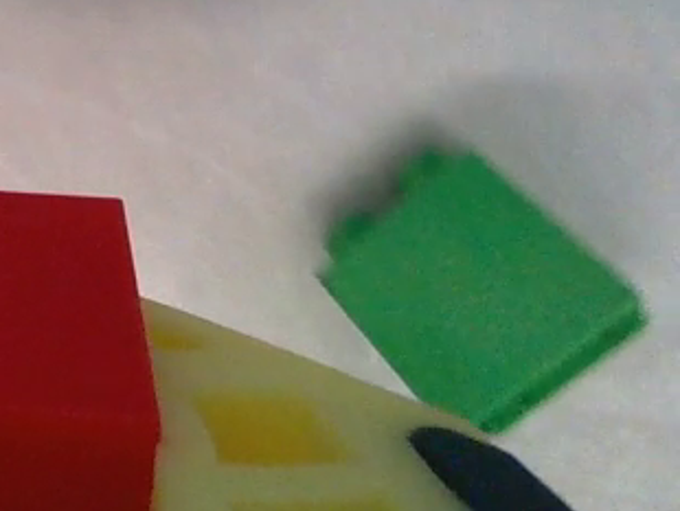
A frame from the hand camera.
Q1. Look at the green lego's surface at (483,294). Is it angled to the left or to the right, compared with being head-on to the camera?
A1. To the left.

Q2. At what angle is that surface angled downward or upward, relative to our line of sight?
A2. Upward by 7°.

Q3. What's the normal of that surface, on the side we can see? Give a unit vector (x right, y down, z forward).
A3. (-0.29, -0.16, -0.94)

